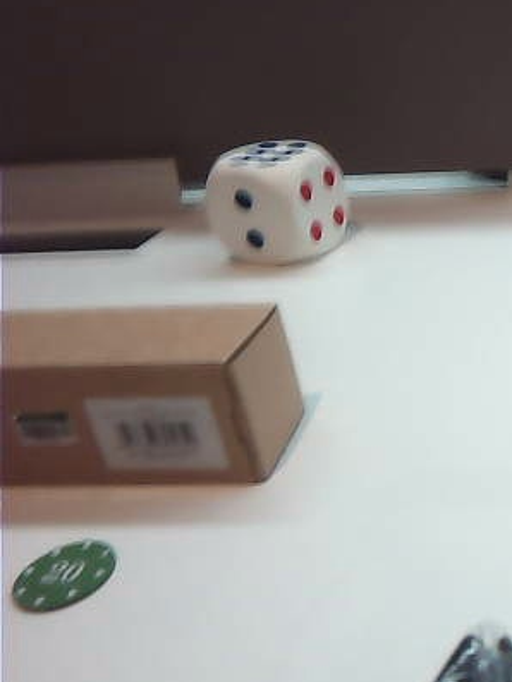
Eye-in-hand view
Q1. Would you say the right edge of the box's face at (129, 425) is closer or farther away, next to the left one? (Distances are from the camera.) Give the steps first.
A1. Normal (right, down, forward): x=-0.37, y=0.45, z=-0.81
Result: closer

